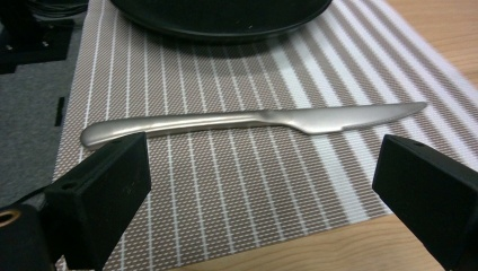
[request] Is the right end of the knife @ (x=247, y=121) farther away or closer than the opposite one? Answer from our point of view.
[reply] Farther away.
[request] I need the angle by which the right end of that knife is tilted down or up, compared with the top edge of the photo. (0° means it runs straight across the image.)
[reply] 2° up.
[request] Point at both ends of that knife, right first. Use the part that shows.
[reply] (x=426, y=114) and (x=79, y=127)
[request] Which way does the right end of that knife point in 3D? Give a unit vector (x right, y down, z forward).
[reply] [0.99, -0.04, 0.12]
